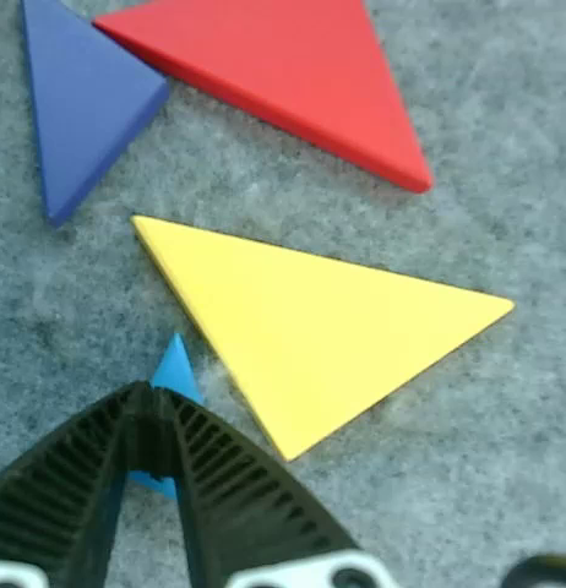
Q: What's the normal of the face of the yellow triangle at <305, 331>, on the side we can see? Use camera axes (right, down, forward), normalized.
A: x=0.21, y=-0.16, z=-0.96
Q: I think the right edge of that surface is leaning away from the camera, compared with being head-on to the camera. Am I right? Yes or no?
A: Yes
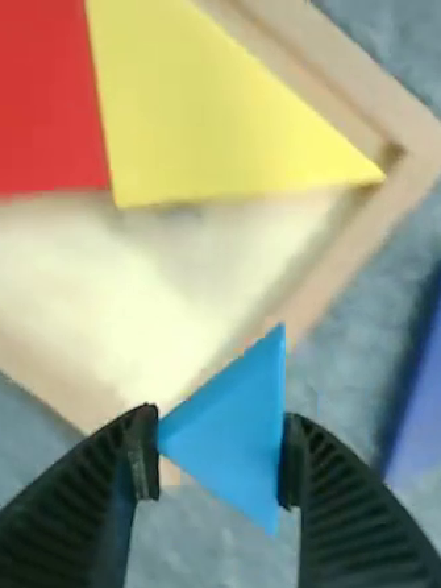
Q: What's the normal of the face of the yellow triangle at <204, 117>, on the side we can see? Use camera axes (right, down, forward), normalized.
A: x=-0.01, y=0.15, z=-0.99
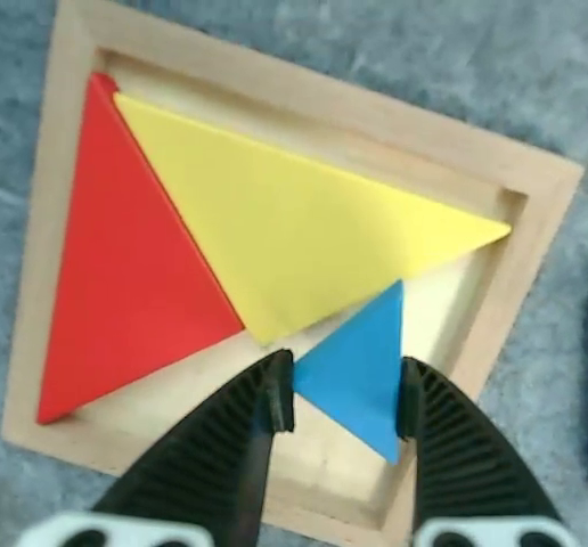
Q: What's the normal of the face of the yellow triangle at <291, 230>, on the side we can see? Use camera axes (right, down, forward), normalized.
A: x=-0.16, y=0.28, z=-0.95
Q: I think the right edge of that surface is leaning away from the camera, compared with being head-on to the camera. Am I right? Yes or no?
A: No
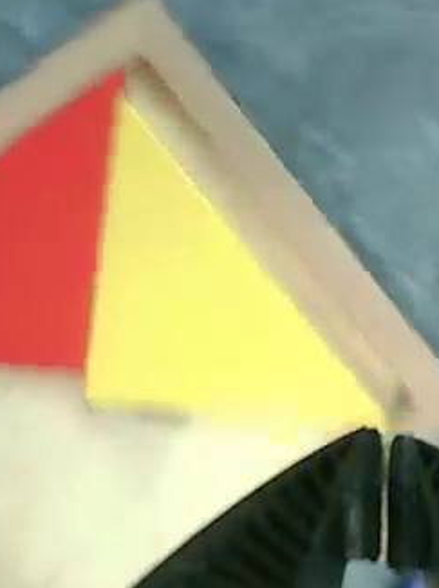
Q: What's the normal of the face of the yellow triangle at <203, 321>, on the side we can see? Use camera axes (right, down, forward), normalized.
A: x=-0.10, y=0.05, z=-0.99
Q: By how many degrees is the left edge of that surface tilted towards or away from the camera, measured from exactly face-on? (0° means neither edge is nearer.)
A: 7° away
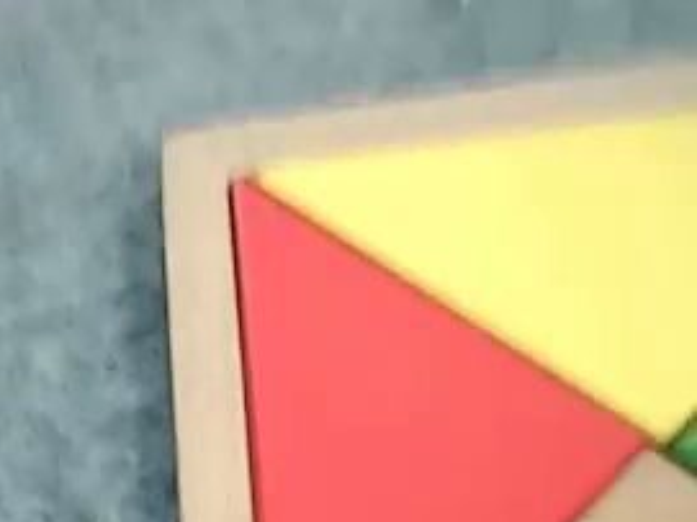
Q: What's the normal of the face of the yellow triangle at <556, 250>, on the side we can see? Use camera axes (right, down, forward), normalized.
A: x=0.09, y=-0.56, z=-0.82
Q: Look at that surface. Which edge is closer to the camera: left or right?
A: Left
